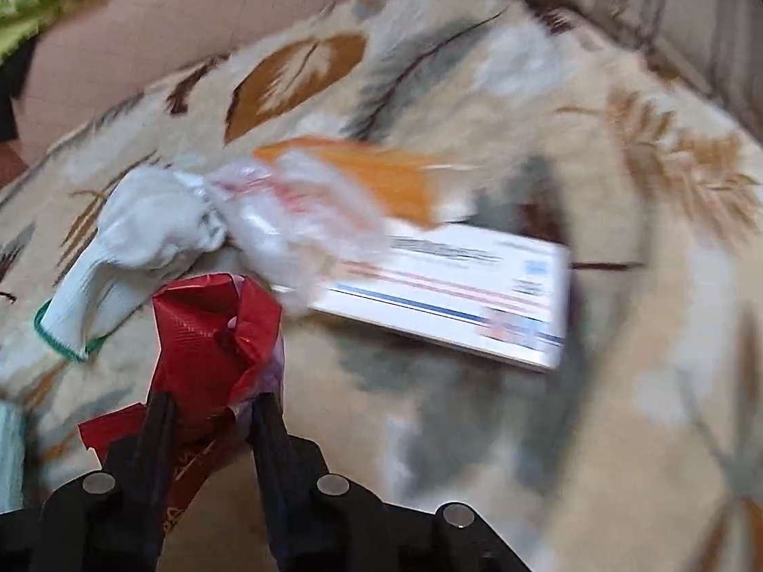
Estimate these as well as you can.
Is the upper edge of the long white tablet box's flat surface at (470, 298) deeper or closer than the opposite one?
deeper

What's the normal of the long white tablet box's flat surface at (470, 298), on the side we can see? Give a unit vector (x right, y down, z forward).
x=-0.01, y=-0.41, z=-0.91

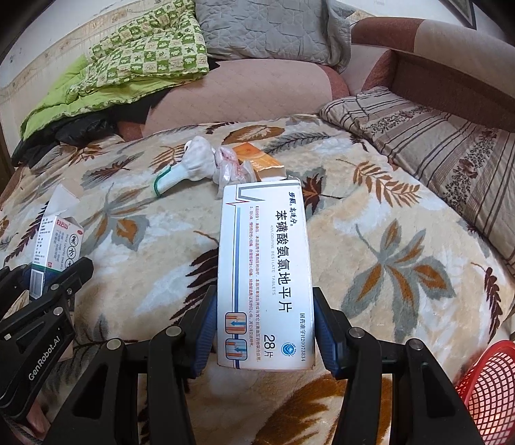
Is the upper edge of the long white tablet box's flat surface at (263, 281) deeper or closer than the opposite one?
deeper

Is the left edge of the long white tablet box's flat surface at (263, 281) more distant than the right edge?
yes

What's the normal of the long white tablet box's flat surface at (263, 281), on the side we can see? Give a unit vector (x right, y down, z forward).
x=-0.17, y=-0.45, z=-0.88

